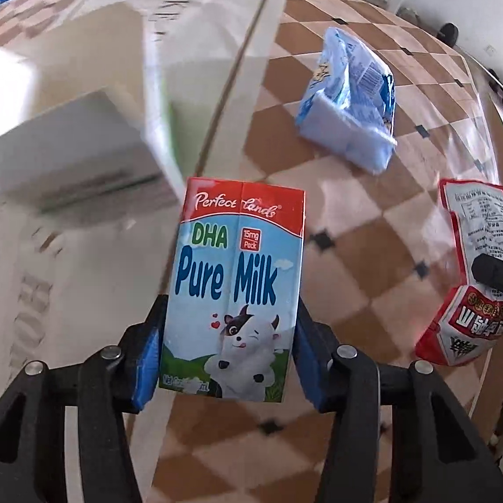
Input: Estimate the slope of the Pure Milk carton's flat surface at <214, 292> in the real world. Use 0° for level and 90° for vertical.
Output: 3 degrees
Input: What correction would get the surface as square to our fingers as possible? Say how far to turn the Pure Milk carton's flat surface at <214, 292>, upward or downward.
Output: Turn it down by 30 degrees
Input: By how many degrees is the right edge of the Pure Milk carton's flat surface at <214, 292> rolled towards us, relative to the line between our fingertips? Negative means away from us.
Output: 2
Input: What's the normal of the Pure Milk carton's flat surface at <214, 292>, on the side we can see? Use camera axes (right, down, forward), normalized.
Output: (0.07, -0.16, -0.98)
